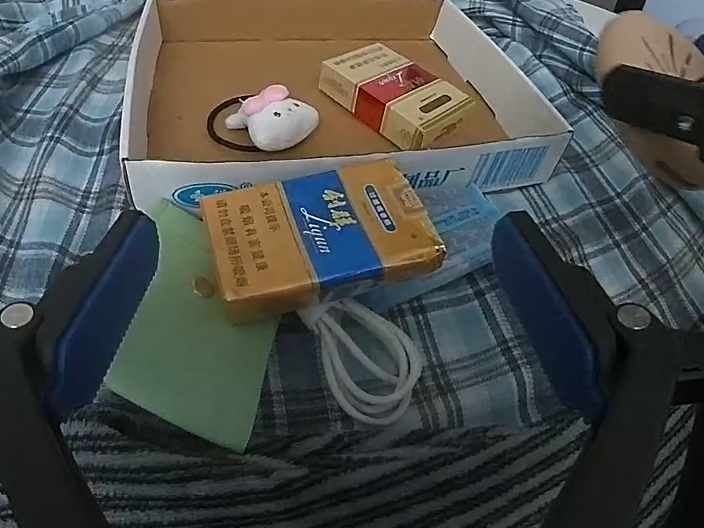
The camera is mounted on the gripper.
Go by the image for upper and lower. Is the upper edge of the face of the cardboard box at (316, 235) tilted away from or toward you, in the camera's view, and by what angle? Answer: Away from me by 37 degrees.
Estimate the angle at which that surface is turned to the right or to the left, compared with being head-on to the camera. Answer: To the right by 3 degrees.
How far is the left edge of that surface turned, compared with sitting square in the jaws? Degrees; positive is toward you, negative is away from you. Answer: 2
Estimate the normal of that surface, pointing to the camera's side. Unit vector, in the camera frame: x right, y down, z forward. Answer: [0.09, -0.55, -0.83]
